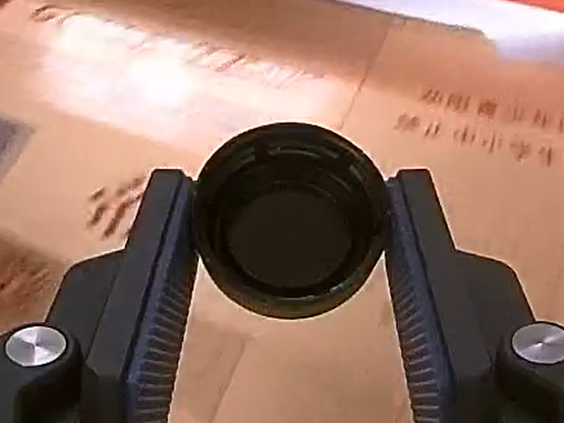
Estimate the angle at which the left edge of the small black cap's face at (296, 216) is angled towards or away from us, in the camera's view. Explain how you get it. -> Normal (right, down, forward): x=-0.10, y=0.02, z=-0.99
Result: away by 5°
